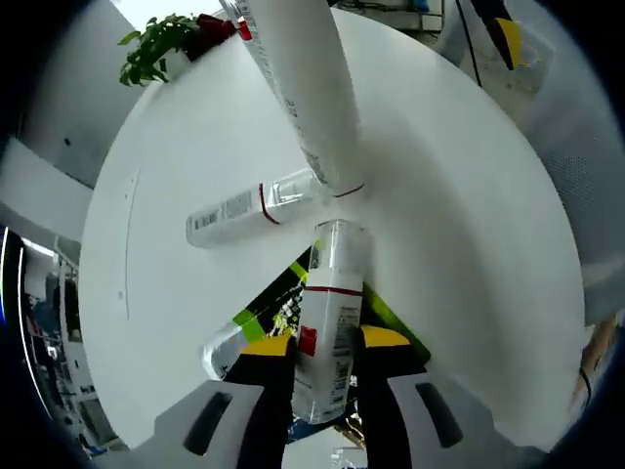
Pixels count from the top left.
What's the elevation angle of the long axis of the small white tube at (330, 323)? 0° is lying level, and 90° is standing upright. 6 degrees
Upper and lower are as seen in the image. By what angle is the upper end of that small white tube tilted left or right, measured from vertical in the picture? 8 degrees right
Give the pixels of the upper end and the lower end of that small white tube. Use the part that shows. (342, 220) and (314, 423)
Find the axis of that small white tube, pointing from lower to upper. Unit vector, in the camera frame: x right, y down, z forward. [0.14, -0.92, 0.35]
